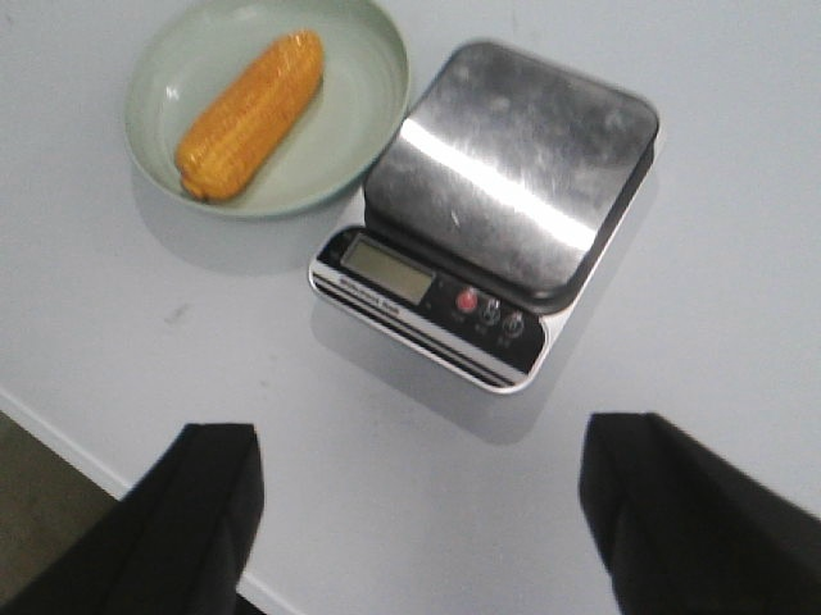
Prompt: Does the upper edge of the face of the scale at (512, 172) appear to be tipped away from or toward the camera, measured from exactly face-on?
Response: Away

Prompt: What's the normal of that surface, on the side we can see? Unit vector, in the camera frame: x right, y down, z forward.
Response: (-0.10, -0.40, -0.91)

